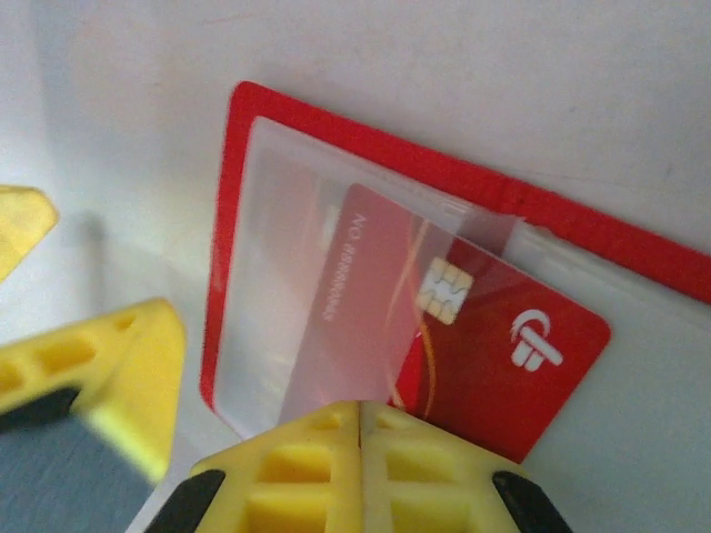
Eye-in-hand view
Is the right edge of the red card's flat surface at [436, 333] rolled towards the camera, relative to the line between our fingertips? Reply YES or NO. YES
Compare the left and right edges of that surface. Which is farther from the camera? Left
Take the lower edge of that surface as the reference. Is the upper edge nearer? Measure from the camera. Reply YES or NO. YES
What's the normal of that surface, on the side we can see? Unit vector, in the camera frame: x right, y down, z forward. x=-0.61, y=0.19, z=-0.77
